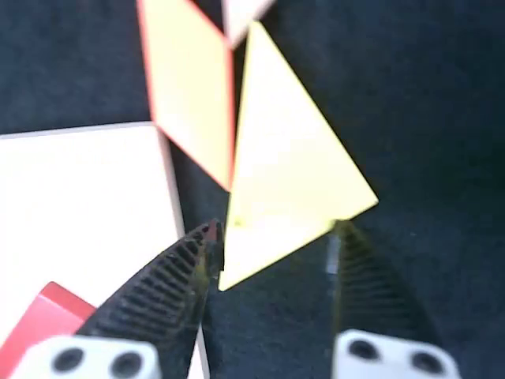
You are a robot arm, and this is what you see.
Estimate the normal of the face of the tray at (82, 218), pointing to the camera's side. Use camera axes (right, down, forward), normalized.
x=-0.09, y=0.40, z=-0.91
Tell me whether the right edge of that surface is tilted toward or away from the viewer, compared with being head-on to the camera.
toward
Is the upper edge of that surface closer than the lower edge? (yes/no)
yes
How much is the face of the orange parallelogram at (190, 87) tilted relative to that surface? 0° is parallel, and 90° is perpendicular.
3°
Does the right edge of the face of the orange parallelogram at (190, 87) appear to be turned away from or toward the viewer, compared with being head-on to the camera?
toward
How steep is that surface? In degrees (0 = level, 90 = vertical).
4°
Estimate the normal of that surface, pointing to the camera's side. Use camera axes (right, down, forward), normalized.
x=-0.15, y=0.38, z=-0.91
